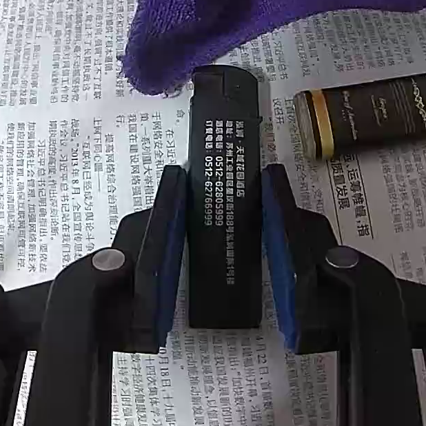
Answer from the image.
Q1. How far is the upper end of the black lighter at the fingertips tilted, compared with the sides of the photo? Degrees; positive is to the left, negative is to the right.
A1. 1

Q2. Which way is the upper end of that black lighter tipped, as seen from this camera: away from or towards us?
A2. away

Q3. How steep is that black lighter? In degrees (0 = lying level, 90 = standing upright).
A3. 2°

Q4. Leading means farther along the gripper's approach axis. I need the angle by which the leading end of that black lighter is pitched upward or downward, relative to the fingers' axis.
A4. 48° up

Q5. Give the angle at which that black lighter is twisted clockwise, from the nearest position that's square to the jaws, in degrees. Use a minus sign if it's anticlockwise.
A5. -1

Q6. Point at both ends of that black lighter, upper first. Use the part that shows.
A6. 223,65 and 228,328

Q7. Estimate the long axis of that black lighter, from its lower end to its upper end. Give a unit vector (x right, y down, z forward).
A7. [-0.01, -0.99, 0.13]

